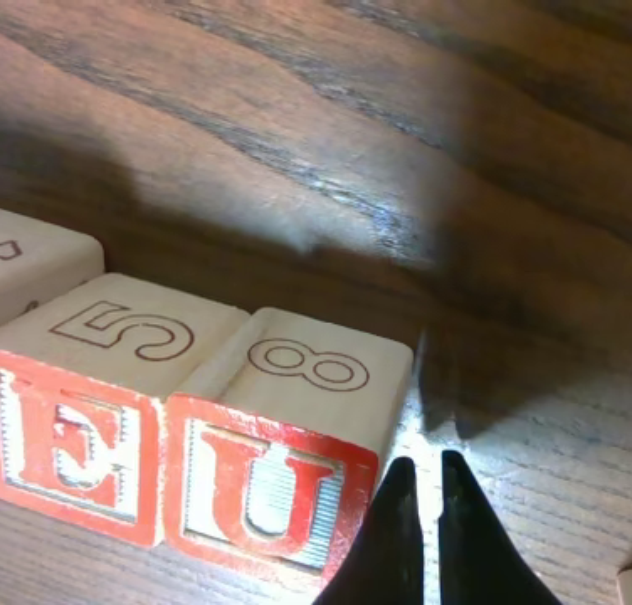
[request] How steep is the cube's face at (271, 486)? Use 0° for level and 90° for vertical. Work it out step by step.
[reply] Normal (right, down, forward): [-0.29, 0.34, -0.90]
Up: [-0.31, 0.38, -0.87]
Result: 3 degrees
